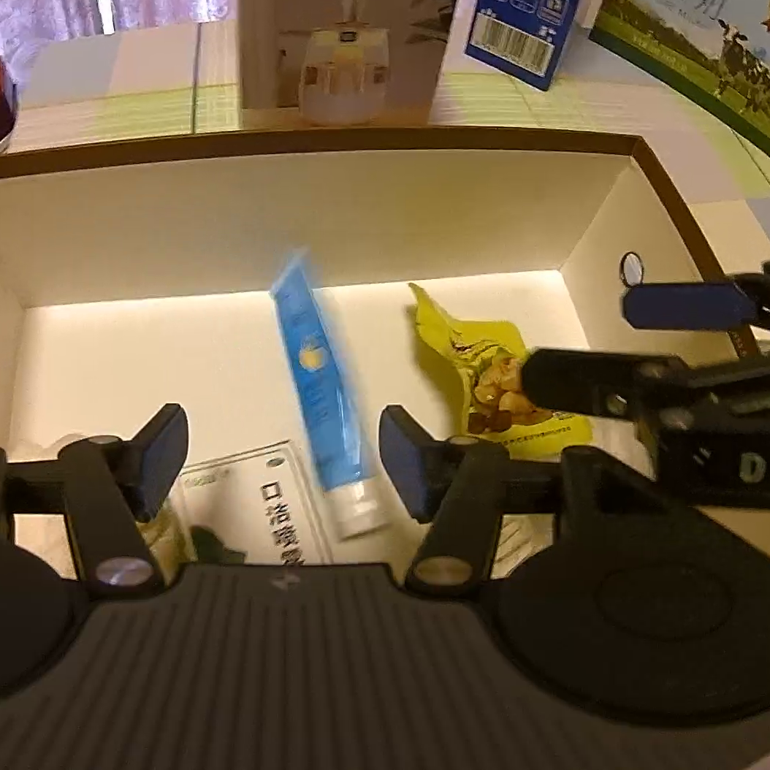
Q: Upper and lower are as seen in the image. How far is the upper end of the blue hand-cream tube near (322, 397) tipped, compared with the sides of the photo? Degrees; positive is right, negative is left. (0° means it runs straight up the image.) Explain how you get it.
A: Ends: upper (281, 260); lower (363, 533)
Result: -17
